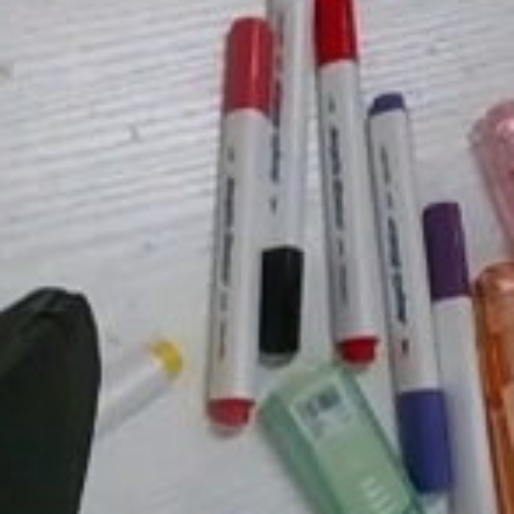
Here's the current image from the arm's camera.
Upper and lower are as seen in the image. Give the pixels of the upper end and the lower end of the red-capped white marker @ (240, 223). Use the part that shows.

(254, 18) and (226, 431)

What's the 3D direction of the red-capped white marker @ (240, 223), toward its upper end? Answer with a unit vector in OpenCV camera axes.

(0.06, -0.97, 0.23)

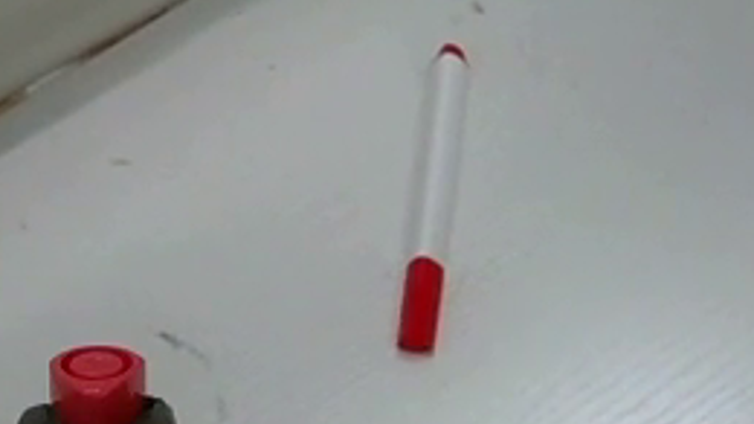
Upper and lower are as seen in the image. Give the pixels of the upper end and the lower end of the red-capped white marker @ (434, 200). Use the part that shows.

(454, 44) and (415, 352)

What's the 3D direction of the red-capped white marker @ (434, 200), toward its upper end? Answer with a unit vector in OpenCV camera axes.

(0.12, -0.82, 0.56)

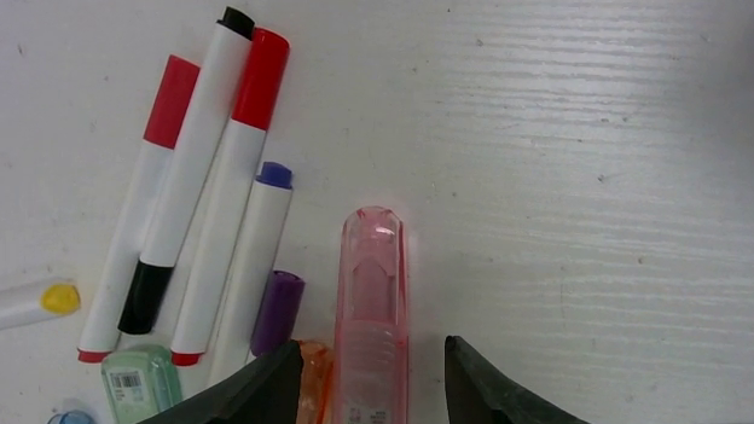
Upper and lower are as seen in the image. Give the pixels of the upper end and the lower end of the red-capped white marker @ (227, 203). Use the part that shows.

(274, 32) and (184, 366)

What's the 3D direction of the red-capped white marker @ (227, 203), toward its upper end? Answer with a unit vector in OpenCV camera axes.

(0.32, -0.94, -0.08)

